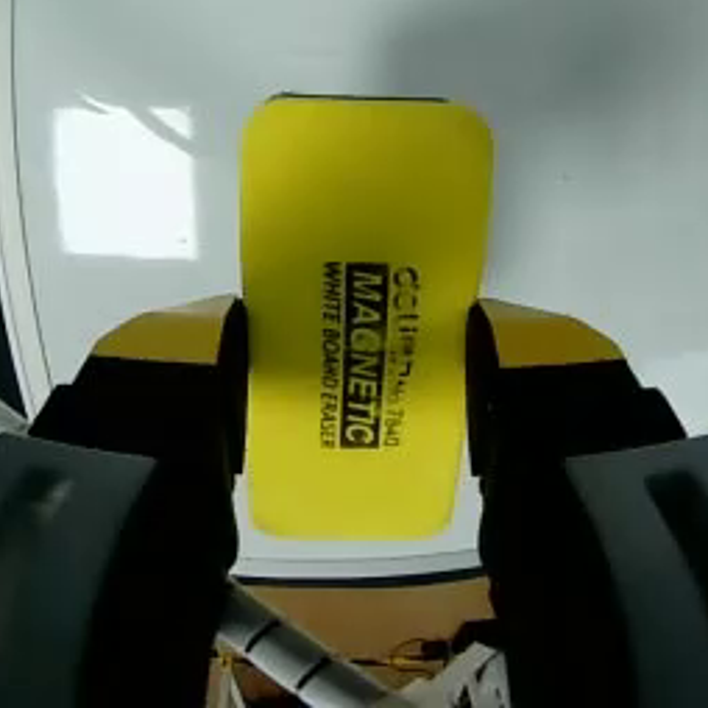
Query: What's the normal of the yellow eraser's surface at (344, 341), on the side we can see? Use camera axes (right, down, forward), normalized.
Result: [-0.02, 0.45, -0.89]
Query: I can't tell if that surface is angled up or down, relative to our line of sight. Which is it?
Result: Down.
